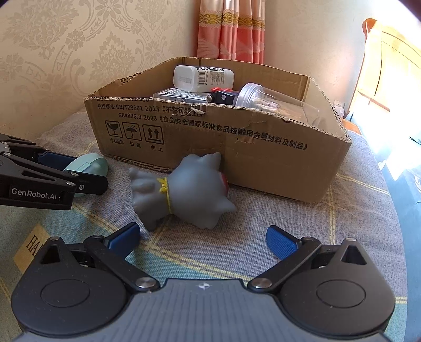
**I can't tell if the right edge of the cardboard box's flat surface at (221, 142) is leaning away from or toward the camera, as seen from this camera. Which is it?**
toward

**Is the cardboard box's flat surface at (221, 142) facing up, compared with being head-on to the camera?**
no

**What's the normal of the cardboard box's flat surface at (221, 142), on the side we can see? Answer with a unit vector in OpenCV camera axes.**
(-0.29, 0.63, -0.72)

